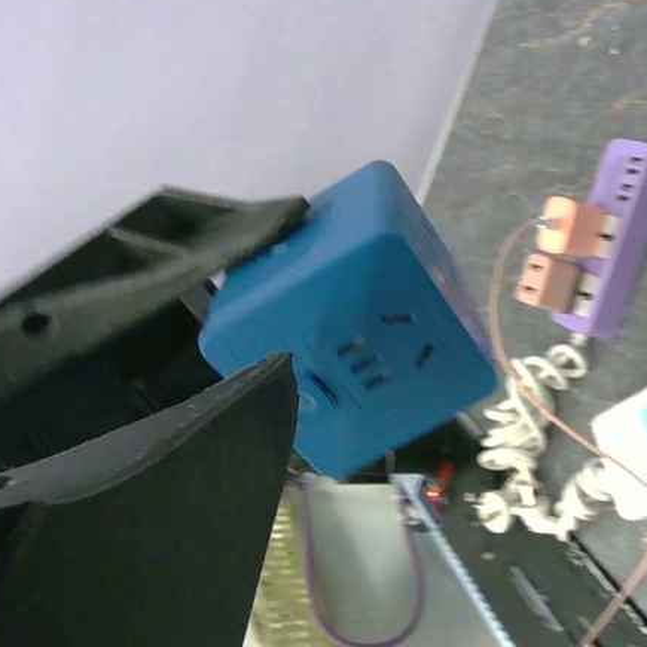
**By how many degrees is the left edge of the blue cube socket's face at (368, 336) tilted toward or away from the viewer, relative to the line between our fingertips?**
11° toward the viewer

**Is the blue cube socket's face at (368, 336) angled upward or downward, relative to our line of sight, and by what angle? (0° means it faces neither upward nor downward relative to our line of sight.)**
30° downward

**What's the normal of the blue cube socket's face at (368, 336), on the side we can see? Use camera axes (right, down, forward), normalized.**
(-0.03, 0.48, -0.88)

